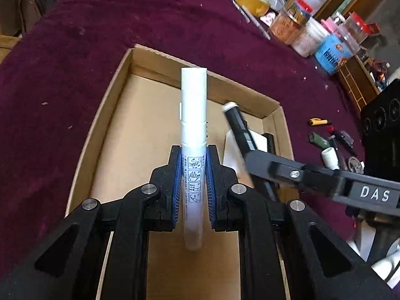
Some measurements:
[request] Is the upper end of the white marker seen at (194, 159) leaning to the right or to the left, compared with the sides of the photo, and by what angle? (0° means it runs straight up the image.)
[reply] 1° right
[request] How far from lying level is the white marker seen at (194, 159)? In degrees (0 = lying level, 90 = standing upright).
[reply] 41°
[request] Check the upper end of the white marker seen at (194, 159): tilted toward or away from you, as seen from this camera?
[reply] toward
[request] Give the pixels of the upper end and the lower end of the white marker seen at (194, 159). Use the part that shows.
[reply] (195, 66) and (192, 250)
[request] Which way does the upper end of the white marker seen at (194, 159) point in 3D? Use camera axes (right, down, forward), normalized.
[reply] (0.02, -0.91, -0.41)
